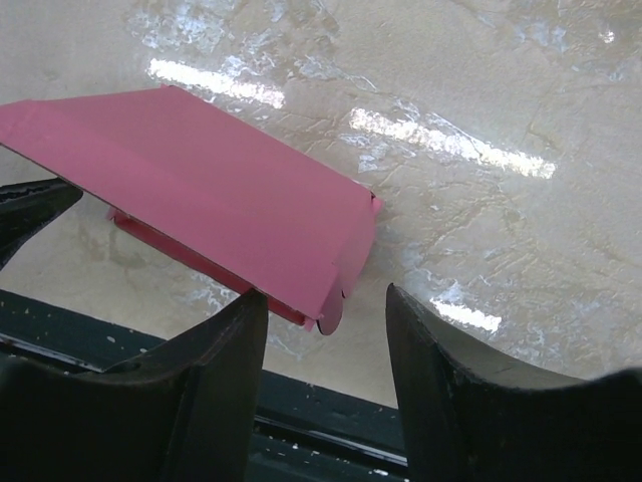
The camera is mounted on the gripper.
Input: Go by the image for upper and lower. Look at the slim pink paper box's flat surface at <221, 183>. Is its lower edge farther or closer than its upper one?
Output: closer
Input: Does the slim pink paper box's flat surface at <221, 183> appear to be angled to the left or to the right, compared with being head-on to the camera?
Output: right
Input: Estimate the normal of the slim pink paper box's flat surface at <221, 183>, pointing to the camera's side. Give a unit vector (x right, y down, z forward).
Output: [0.41, -0.79, -0.46]
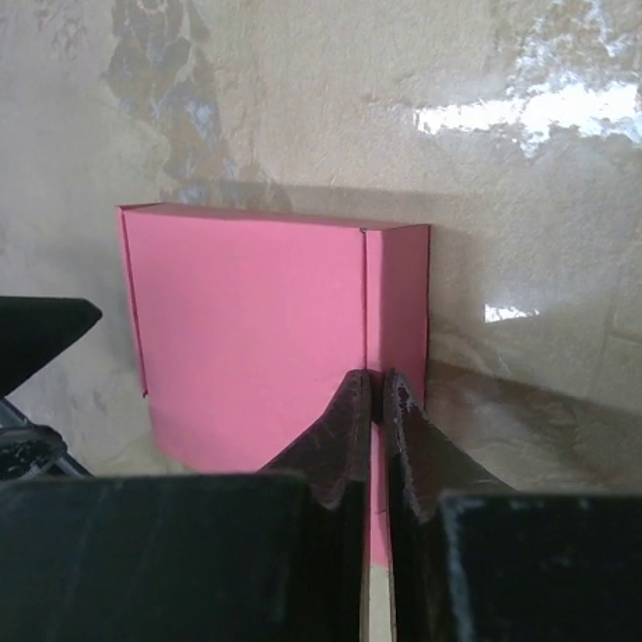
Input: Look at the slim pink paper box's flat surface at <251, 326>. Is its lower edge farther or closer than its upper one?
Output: farther
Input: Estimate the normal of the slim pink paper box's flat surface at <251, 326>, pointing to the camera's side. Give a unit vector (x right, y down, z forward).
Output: [-0.68, 0.23, -0.69]
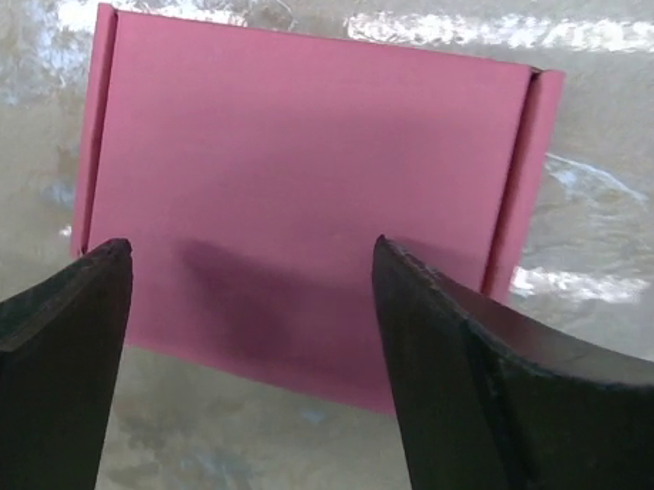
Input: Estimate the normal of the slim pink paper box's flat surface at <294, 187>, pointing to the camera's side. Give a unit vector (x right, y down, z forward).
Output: [-0.12, 0.20, -0.97]
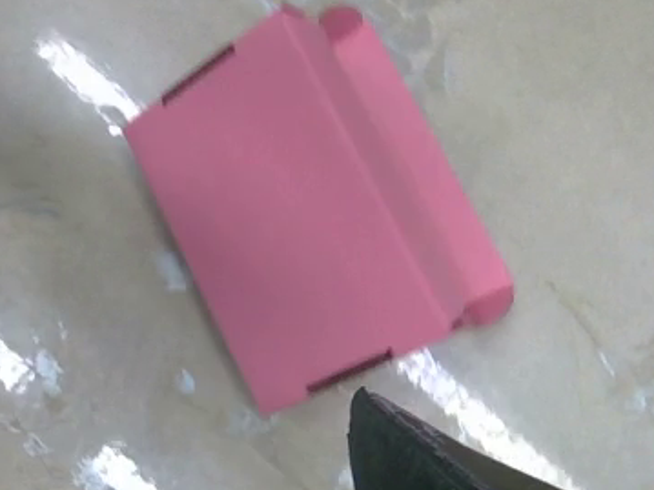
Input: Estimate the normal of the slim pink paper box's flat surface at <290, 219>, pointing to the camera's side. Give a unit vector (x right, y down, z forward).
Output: [-0.30, 0.04, -0.95]
